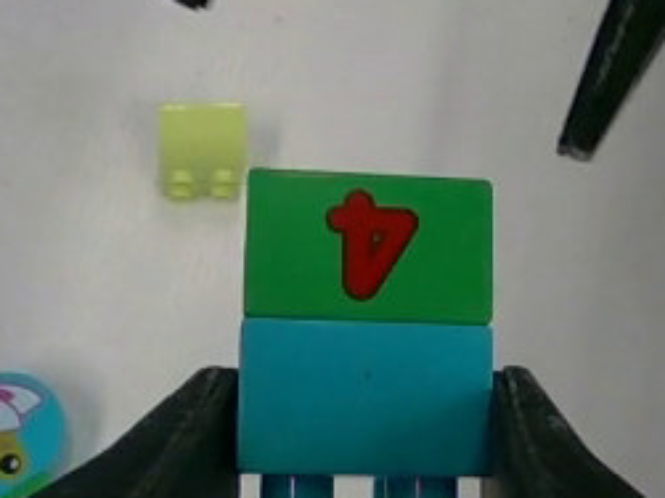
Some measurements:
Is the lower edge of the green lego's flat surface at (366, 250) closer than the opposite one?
Yep
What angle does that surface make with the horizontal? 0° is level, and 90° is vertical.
6°
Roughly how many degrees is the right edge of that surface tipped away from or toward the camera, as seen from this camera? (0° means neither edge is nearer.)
5° away
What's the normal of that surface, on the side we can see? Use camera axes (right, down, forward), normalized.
[0.05, -0.24, -0.97]
